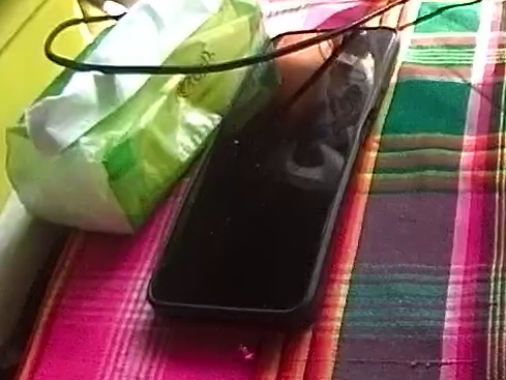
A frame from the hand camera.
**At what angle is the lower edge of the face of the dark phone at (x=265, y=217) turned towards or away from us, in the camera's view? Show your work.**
Normal (right, down, forward): x=-0.35, y=-0.69, z=-0.63
Result: towards by 45°

